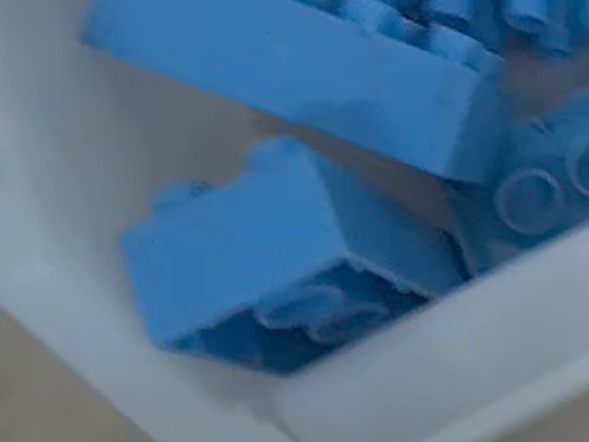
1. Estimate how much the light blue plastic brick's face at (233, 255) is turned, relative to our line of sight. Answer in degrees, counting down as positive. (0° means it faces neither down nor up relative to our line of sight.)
-13
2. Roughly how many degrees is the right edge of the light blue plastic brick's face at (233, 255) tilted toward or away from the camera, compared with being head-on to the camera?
31° toward the camera.
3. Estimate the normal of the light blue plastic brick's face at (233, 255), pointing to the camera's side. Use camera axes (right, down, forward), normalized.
x=-0.47, y=-0.23, z=-0.86
